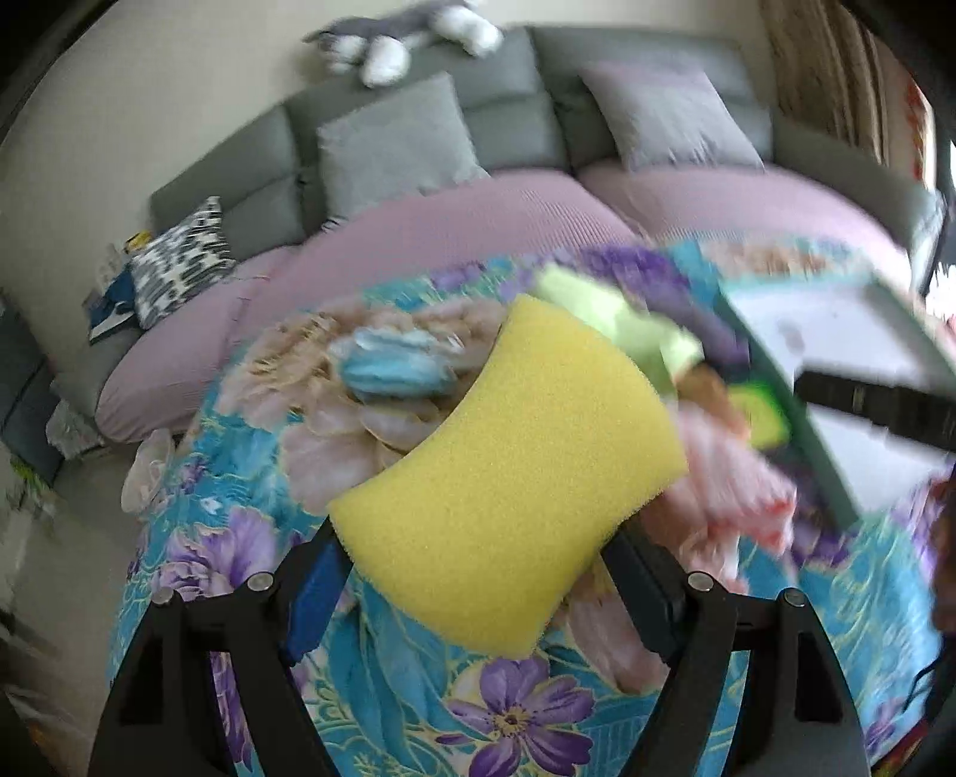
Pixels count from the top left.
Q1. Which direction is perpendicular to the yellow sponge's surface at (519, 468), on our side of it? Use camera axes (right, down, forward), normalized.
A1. (-0.03, -0.28, -0.96)

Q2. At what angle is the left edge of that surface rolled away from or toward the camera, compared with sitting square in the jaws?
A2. Away by 3 degrees

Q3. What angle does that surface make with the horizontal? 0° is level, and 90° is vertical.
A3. 30 degrees

